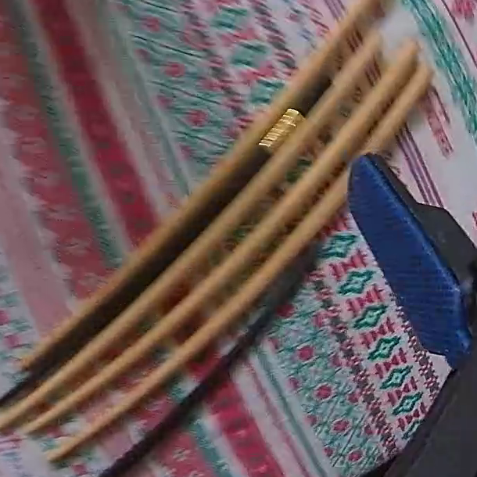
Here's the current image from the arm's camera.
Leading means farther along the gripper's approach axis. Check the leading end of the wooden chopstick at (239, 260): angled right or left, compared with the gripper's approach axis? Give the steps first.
Ends: right (419, 47); left (24, 435)
Axis, left to right (right, down, forward): x=0.69, y=-0.72, z=0.06
Fingers: x=-0.15, y=-0.65, z=0.75
Result: Right.

